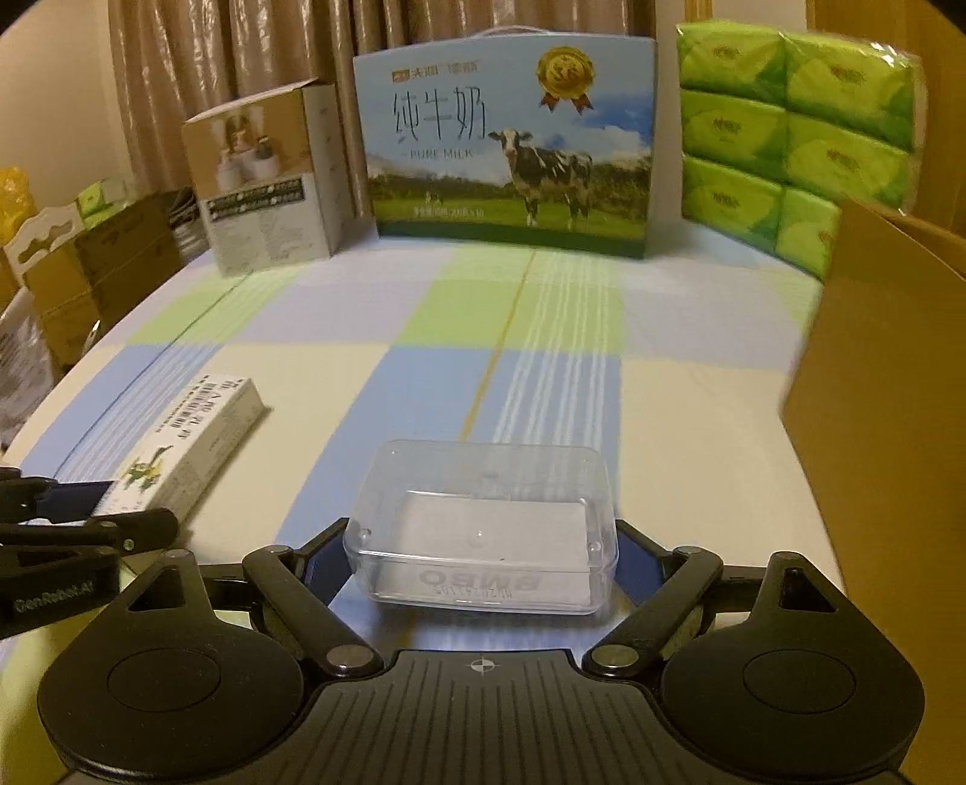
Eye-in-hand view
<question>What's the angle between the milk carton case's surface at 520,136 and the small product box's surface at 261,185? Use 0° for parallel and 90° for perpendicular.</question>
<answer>24°</answer>
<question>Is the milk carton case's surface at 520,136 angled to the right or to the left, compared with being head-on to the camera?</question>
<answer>Left</answer>
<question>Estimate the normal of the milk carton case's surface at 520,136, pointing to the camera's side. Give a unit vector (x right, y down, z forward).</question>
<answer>x=-0.36, y=0.60, z=-0.72</answer>
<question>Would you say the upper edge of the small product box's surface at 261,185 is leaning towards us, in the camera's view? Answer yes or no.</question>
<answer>Yes</answer>
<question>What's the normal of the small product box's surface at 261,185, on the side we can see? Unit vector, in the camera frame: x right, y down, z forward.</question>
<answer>x=0.05, y=0.63, z=-0.78</answer>
